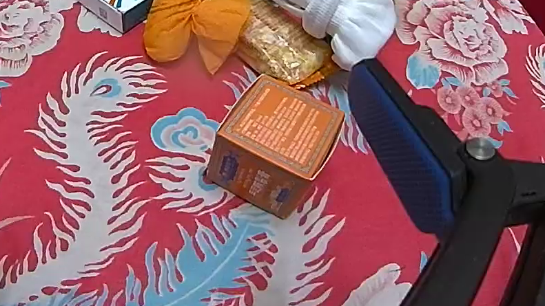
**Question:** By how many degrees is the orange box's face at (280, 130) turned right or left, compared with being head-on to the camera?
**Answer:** Right by 15°.

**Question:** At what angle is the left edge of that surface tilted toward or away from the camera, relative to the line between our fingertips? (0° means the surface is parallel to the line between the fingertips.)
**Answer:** Toward the camera by 2°.

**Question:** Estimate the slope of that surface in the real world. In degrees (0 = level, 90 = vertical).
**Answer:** 1°.

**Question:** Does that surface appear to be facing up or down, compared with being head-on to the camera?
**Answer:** Up.

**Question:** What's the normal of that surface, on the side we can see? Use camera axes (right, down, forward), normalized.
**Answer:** (0.20, -0.52, -0.83)

